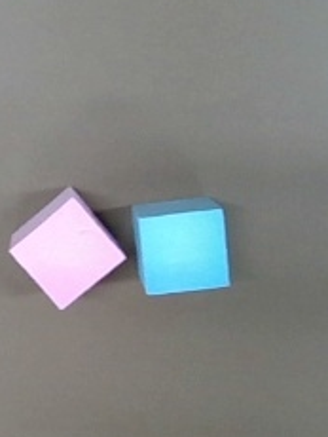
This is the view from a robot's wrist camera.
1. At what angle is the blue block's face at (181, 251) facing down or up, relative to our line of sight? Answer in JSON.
{"direction": "down", "degrees": 13}
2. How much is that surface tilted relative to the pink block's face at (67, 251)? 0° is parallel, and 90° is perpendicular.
1 deg.
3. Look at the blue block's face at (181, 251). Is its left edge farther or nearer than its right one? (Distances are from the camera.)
Nearer.
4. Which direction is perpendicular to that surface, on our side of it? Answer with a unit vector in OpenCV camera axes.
x=0.15, y=0.17, z=-0.97
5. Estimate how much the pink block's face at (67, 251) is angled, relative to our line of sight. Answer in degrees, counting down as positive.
13
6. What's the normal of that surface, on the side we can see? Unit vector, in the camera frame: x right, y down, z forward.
x=0.16, y=0.19, z=-0.97
